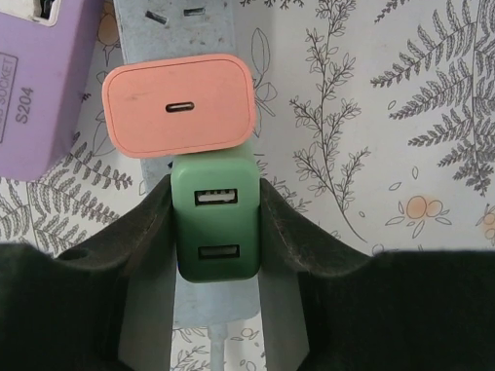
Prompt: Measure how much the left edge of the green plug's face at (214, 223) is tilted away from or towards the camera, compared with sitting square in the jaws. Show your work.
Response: Normal (right, down, forward): [0.10, 0.38, -0.92]
Line between the fingertips: [1.00, 0.00, 0.06]
Result: towards by 2°

